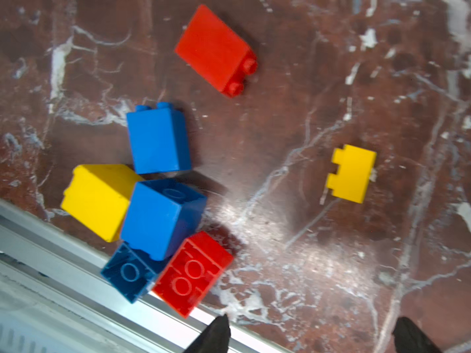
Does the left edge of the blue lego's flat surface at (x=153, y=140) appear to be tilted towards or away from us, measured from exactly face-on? Away
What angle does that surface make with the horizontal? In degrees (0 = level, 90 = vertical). 1 deg
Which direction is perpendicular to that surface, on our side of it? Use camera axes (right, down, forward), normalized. x=-0.38, y=0.06, z=-0.92
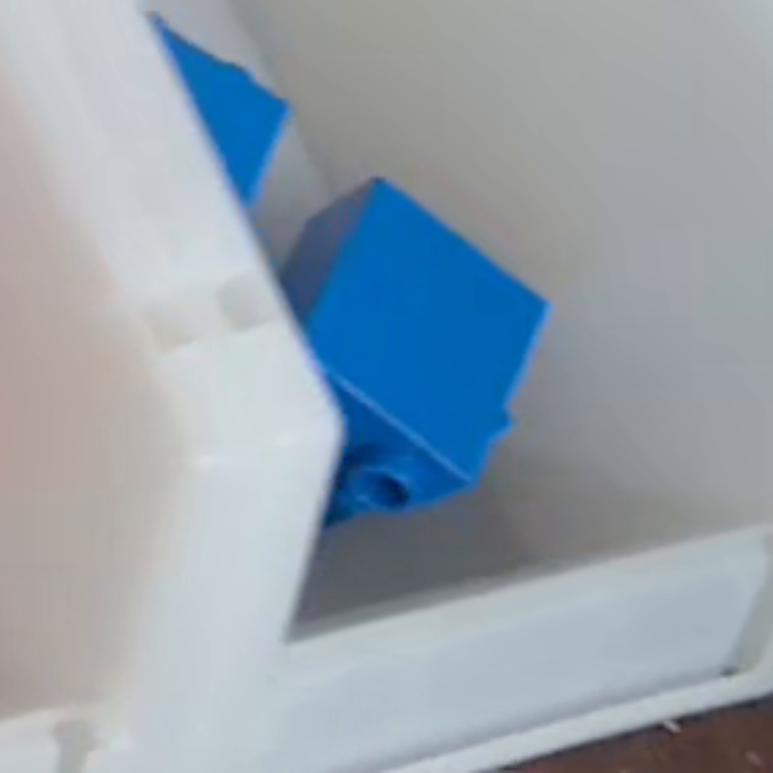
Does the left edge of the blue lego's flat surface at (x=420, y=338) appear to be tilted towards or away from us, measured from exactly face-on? Towards
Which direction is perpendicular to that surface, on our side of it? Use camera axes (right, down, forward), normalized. x=0.61, y=-0.38, z=-0.69
